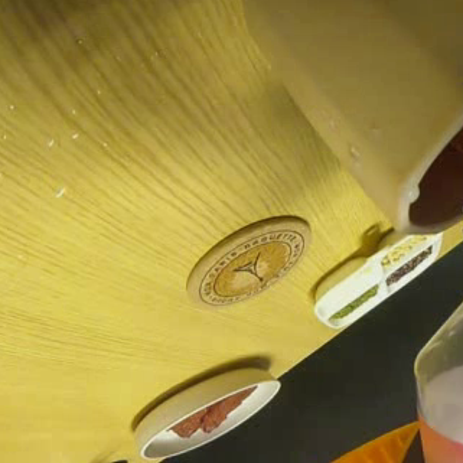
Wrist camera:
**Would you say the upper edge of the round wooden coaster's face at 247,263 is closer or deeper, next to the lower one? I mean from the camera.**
Closer.

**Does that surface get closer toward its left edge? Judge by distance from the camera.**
Yes.

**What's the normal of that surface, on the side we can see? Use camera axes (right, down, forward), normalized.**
(0.48, 0.65, -0.58)

